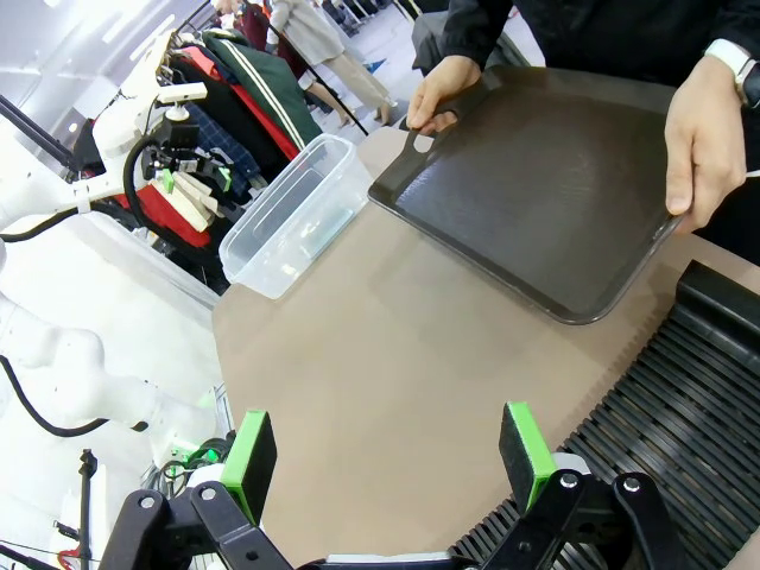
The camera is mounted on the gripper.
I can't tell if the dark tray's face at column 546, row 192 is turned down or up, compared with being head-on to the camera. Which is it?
Up.
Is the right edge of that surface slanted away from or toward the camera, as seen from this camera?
Toward the camera.
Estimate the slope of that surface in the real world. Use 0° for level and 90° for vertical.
5°.
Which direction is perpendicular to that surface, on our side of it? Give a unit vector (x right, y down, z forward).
[-0.66, -0.49, -0.57]
